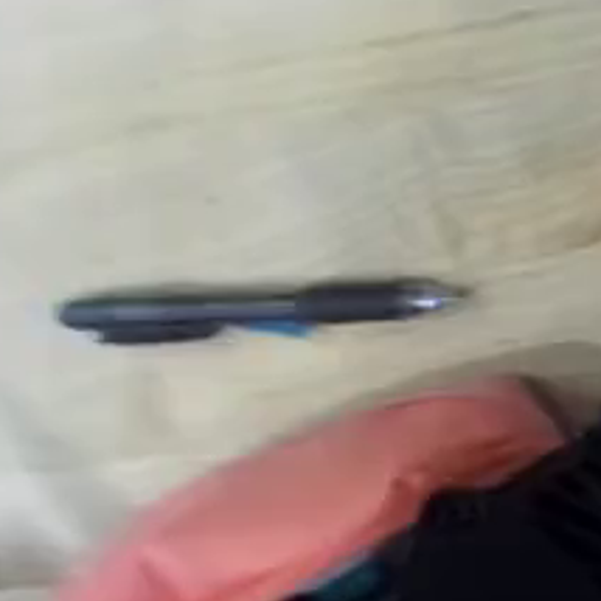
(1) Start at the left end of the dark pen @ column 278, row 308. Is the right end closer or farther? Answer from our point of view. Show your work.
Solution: Ends: right column 467, row 293; left column 60, row 325
Axis, left to right (right, down, forward): x=0.77, y=-0.08, z=-0.63
Result: Closer
